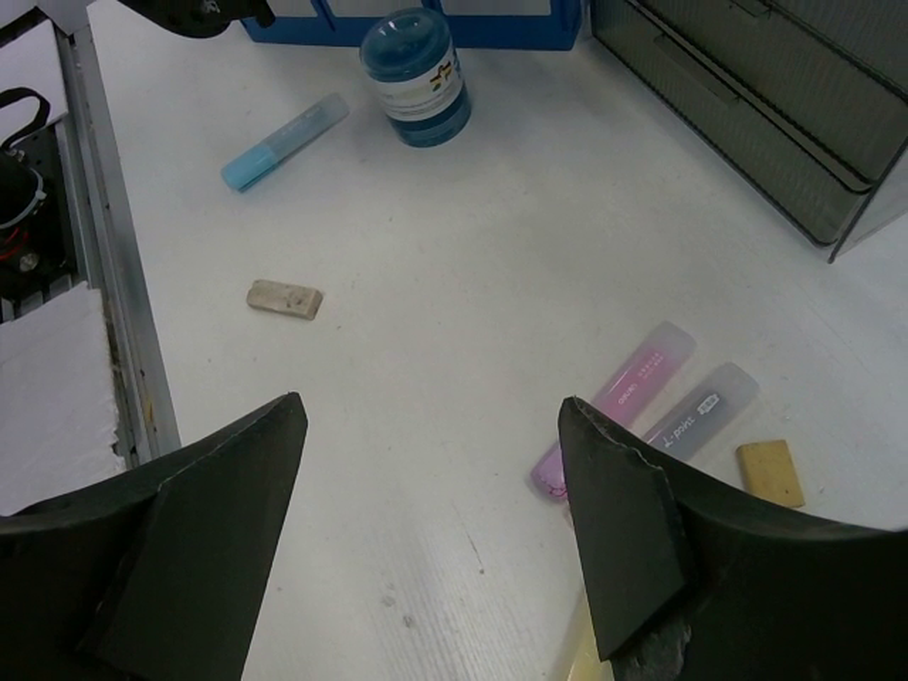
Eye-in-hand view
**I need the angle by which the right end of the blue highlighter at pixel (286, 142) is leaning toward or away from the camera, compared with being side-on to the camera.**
away by 4°

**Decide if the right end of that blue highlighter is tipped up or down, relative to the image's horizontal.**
up

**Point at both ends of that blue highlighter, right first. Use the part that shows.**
(344, 101) and (227, 184)

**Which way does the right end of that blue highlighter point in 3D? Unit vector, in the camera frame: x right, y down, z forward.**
(0.79, -0.60, 0.10)

